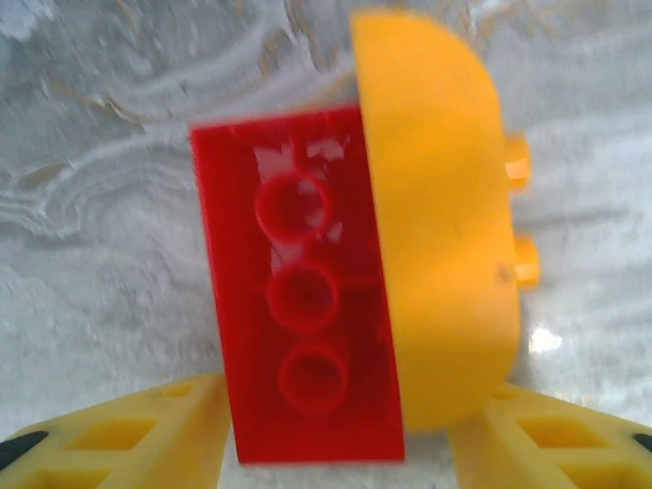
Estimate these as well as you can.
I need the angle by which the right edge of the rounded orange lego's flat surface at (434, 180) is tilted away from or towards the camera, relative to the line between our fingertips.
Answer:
Towards by 2°.
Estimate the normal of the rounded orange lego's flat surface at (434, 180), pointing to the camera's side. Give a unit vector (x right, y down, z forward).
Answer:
(-0.07, 0.11, -0.99)
